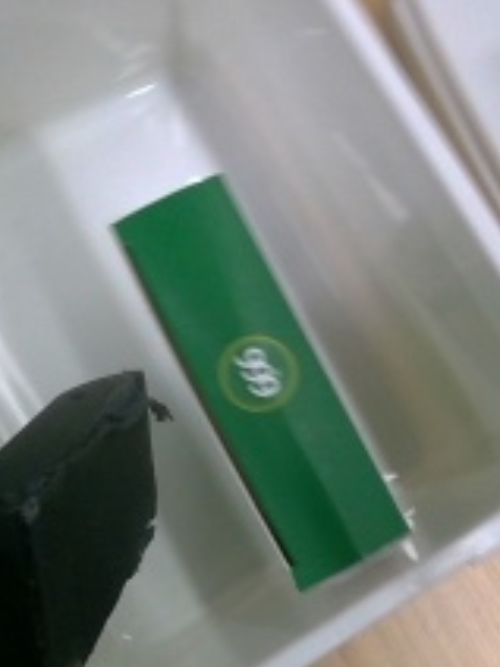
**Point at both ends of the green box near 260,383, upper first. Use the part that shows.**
159,201 and 360,560

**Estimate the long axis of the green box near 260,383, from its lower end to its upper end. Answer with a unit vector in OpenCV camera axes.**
(-0.47, -0.85, 0.23)

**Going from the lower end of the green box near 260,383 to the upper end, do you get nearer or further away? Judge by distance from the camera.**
Further away

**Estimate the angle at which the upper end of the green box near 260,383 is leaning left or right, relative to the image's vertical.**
29° left

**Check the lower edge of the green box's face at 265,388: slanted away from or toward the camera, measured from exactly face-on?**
Toward the camera

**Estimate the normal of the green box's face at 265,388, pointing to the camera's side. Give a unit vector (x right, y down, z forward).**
(-0.07, -0.22, -0.97)

